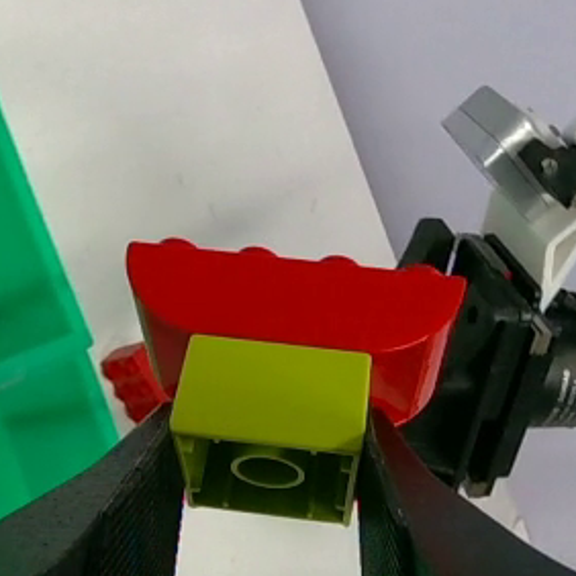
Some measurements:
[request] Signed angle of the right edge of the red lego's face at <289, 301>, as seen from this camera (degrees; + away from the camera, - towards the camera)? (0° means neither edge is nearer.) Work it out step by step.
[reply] Normal (right, down, forward): (-0.01, -0.54, -0.84)
Result: -1
